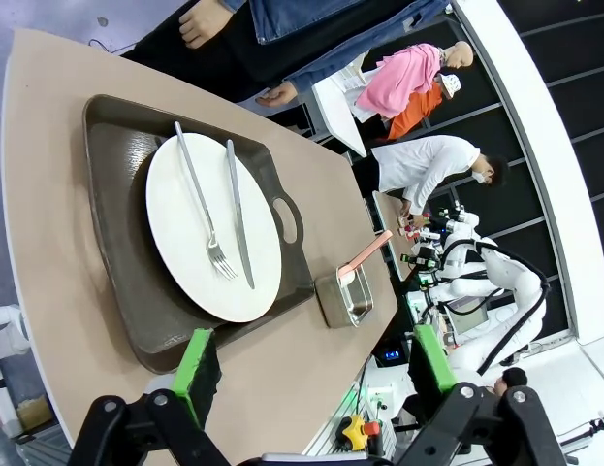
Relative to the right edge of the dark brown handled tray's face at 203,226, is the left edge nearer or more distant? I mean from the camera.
Nearer
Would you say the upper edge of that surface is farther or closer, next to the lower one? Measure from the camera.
Farther
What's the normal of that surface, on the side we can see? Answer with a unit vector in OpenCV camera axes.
x=0.82, y=-0.29, z=-0.49
